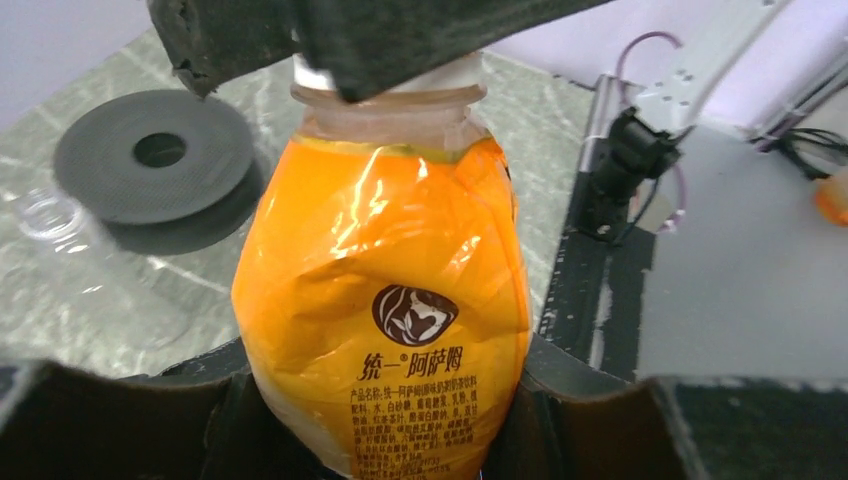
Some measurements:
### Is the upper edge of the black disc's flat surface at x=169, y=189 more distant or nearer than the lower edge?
More distant.

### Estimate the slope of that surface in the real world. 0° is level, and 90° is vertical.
0 degrees.

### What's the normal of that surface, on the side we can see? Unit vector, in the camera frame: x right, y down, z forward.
x=0.16, y=-0.54, z=-0.83

